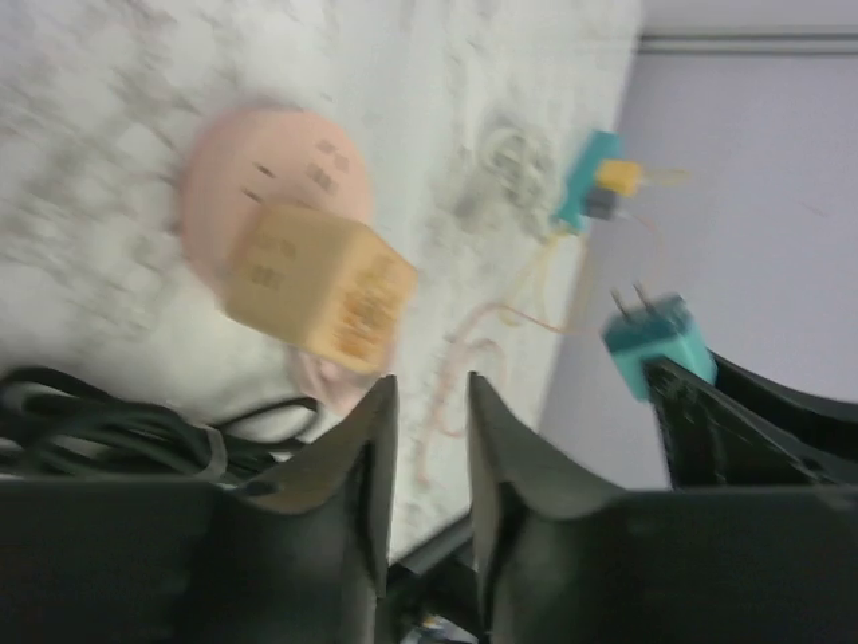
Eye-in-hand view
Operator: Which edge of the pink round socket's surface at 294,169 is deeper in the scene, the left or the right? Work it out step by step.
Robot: Normal (right, down, forward): x=0.83, y=0.27, z=-0.49
Result: right
